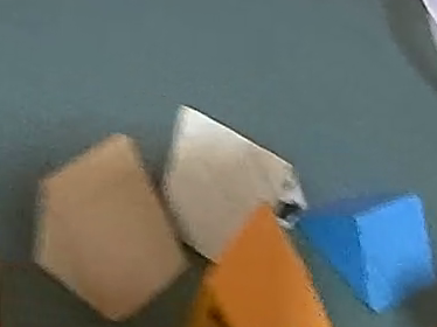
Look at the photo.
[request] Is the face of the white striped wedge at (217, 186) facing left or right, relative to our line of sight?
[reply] left
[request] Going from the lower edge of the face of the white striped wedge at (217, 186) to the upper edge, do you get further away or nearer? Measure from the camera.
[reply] nearer
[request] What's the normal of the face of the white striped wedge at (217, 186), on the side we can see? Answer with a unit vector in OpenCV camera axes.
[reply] x=-0.48, y=0.44, z=-0.76
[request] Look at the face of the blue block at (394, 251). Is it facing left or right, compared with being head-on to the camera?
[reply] right
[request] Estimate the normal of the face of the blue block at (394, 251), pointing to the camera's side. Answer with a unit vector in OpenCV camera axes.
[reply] x=0.56, y=-0.05, z=-0.83
